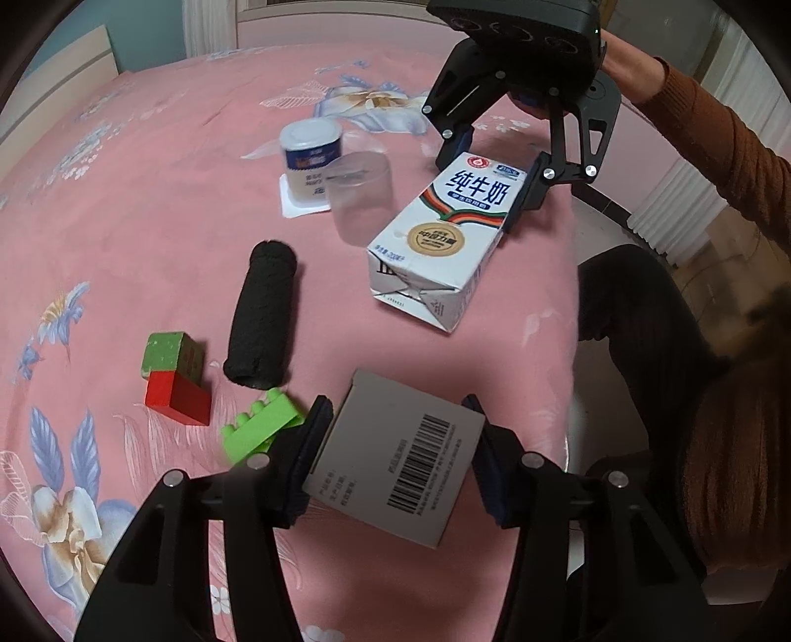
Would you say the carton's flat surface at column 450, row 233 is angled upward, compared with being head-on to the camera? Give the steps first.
Normal (right, down, forward): x=-0.03, y=-0.54, z=-0.84
Result: yes
